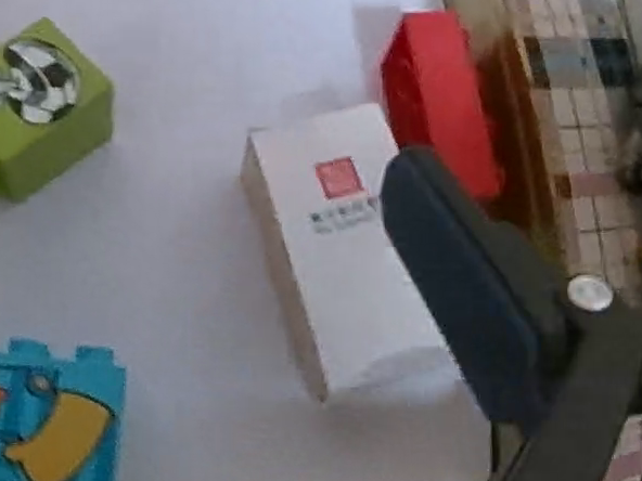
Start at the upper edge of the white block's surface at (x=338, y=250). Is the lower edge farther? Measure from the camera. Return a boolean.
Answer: False
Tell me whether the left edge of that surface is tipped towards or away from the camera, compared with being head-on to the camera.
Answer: Towards.
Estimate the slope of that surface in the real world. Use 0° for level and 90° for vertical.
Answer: 4 degrees.
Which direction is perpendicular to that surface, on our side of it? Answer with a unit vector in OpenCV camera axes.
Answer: [0.23, -0.32, -0.92]
